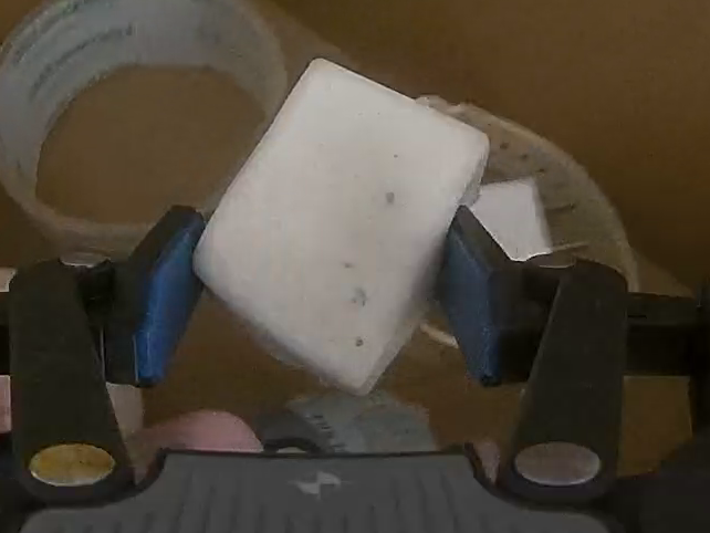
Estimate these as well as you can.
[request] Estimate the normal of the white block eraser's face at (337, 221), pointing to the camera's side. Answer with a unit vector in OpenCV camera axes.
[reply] (-0.10, -0.22, -0.97)
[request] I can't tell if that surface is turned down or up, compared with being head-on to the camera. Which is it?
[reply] Up.
